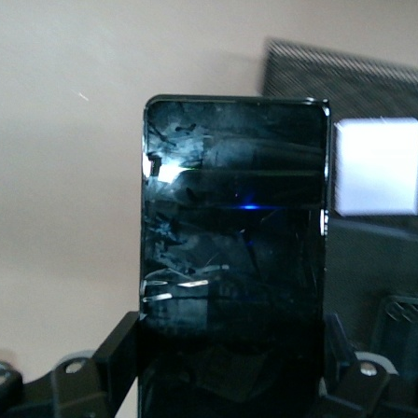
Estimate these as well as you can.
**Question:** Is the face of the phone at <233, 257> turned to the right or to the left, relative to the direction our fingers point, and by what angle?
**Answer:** 2° to the left.

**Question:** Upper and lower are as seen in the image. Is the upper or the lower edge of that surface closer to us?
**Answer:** The upper edge.

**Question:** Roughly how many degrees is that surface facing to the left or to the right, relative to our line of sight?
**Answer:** 6° to the left.

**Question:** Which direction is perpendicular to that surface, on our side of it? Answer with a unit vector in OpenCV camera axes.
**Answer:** [-0.16, 0.10, -0.98]

